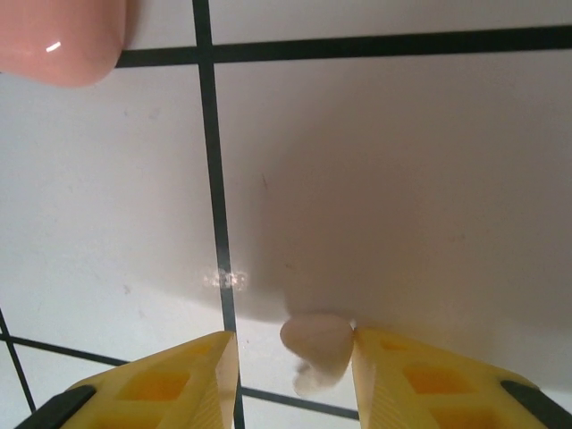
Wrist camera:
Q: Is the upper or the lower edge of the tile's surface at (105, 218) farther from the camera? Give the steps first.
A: Normal (right, down, forward): x=-0.27, y=0.33, z=-0.90
Result: Lower.
